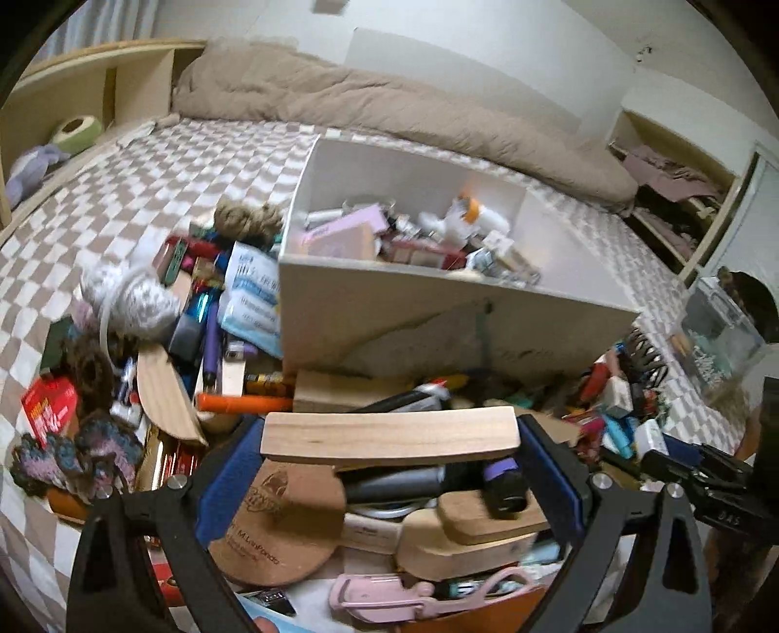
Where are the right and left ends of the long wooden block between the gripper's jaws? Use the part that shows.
518,432 and 261,434

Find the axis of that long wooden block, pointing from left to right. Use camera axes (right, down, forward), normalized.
(1.00, -0.02, -0.03)

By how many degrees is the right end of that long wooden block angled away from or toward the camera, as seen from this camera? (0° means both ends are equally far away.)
3 degrees toward the camera.

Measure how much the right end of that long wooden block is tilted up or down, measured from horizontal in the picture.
0 degrees.

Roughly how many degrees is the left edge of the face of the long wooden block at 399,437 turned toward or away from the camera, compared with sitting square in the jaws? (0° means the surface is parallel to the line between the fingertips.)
4 degrees away from the camera.

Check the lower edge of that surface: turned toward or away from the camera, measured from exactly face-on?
Toward the camera.

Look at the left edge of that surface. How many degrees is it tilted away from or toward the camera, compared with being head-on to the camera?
1 degree away from the camera.

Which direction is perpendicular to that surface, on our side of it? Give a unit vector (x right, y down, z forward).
(-0.04, -0.69, -0.72)

